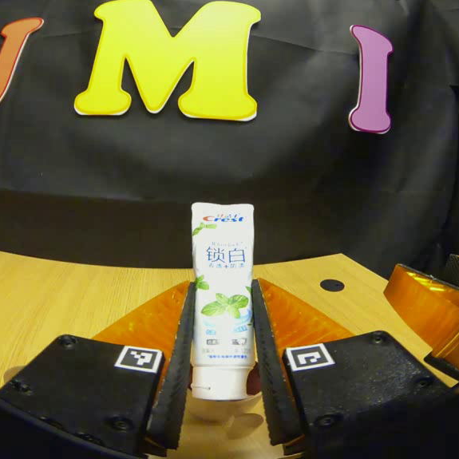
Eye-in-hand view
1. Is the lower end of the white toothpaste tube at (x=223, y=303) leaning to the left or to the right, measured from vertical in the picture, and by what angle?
0 degrees
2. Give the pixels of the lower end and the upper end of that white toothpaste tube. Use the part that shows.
(x=223, y=399) and (x=224, y=203)
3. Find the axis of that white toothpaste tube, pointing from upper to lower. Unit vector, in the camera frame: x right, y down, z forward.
x=0.01, y=0.95, z=-0.32
